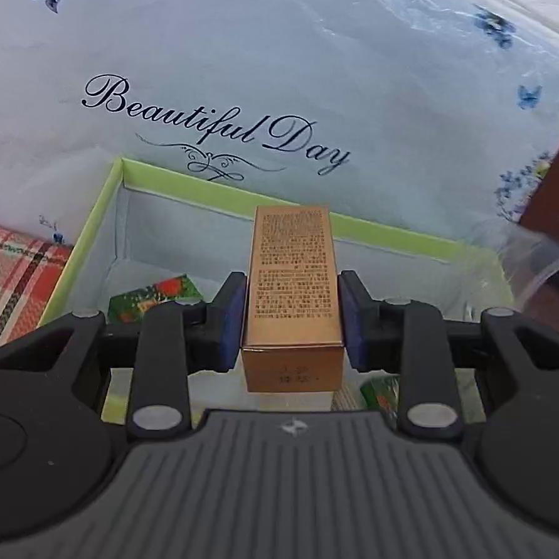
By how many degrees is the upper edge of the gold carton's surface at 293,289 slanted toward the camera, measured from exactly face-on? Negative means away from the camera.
-43
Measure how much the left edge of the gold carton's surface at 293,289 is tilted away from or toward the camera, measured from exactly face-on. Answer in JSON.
{"direction": "away", "degrees": 2}
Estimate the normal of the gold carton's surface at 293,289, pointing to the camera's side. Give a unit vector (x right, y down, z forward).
x=-0.04, y=-0.70, z=-0.72
